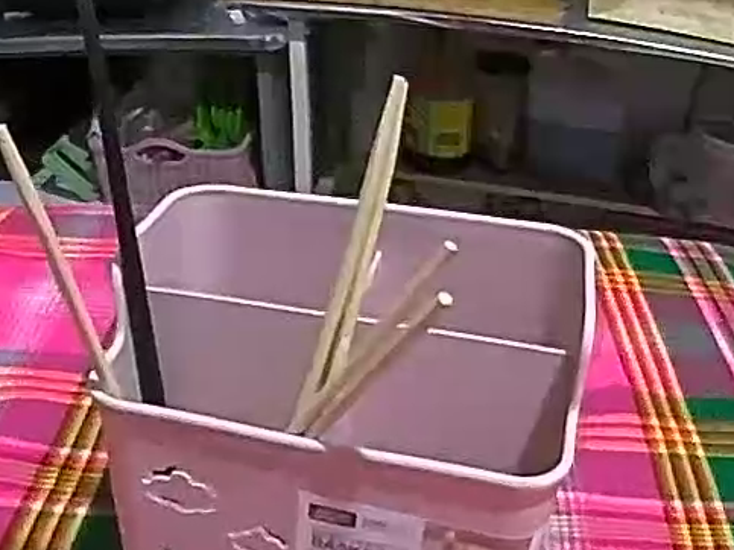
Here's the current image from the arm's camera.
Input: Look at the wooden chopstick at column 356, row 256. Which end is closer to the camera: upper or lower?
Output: the upper end
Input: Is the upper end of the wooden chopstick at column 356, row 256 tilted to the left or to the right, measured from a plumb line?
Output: to the right
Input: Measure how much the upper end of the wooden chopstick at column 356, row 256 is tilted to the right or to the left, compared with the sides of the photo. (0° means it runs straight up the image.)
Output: 16 degrees to the right
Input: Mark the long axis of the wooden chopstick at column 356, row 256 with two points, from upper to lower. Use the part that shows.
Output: column 404, row 77 and column 300, row 434
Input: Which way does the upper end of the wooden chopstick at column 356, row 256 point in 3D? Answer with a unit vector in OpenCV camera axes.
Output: (0.29, -0.91, -0.29)
